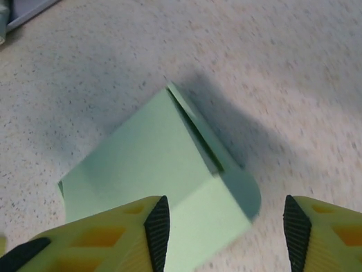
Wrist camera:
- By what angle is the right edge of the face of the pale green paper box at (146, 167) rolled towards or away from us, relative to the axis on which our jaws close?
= 27 degrees towards.
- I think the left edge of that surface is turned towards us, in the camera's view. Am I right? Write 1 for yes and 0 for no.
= 0
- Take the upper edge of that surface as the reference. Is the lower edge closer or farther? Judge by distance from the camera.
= Closer.
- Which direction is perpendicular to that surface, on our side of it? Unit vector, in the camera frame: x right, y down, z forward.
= x=-0.58, y=-0.30, z=-0.76
